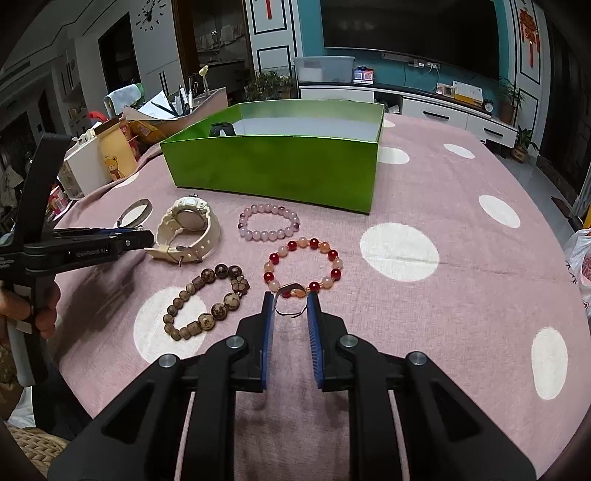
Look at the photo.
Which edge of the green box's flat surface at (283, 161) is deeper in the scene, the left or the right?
left

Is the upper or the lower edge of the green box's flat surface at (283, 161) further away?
lower

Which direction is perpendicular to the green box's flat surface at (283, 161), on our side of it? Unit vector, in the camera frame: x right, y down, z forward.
x=-0.36, y=0.69, z=-0.63

